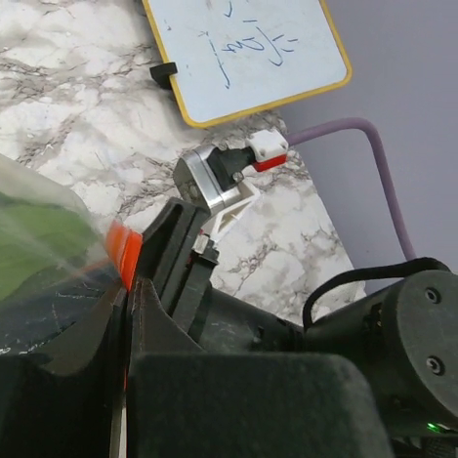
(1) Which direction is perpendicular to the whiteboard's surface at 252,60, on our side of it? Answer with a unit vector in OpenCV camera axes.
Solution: (0.21, -0.16, -0.96)
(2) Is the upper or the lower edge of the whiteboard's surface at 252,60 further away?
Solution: The upper edge.
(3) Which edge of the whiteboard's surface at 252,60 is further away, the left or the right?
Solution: The right edge.
